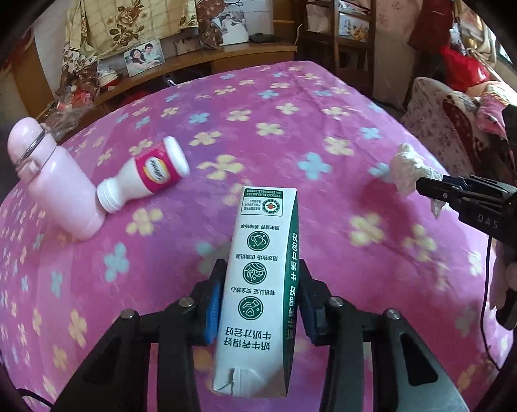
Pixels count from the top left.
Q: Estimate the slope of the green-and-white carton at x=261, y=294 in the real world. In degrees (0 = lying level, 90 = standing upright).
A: 0°
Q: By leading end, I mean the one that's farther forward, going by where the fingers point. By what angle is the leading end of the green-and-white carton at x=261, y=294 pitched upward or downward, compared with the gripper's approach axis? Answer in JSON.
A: {"direction": "up", "degrees": 42}
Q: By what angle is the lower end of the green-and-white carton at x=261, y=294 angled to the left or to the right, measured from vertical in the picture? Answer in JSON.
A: {"direction": "left", "degrees": 5}
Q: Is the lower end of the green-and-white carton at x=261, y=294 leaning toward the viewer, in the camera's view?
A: Yes
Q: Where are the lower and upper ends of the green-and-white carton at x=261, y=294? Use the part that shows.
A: x=252, y=398 and x=269, y=187
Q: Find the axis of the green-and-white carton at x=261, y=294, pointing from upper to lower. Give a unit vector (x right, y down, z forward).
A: x=-0.08, y=0.82, z=-0.57
